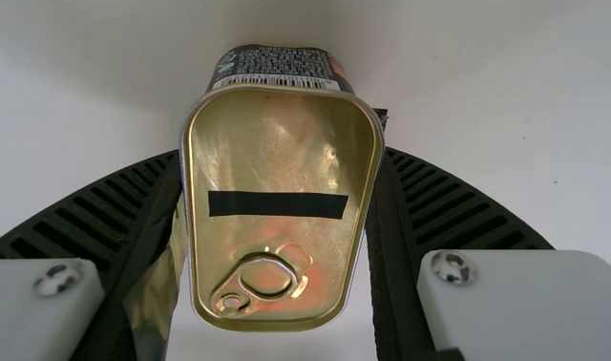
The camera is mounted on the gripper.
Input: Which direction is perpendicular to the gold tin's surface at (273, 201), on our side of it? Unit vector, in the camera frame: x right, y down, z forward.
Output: [0.12, 0.49, -0.86]
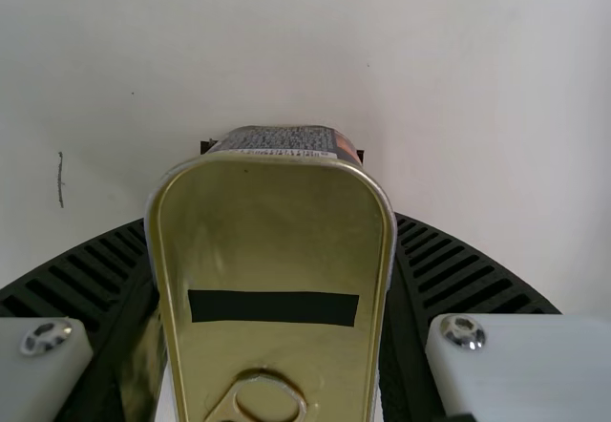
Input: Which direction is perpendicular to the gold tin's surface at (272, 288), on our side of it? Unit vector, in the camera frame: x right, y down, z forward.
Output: [0.01, 0.34, -0.94]
